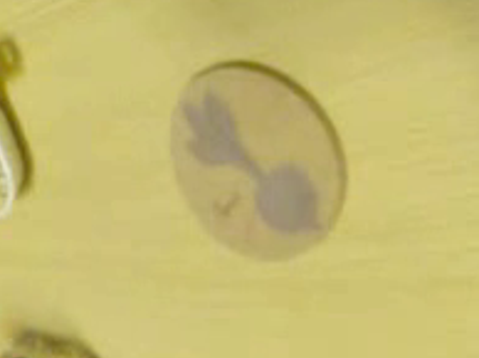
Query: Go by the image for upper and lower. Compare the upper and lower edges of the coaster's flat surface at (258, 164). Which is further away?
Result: lower
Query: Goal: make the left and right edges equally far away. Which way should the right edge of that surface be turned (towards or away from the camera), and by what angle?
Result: turn it away from the camera by 39 degrees
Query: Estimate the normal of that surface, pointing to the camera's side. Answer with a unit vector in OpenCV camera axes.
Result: [-0.60, 0.37, -0.71]
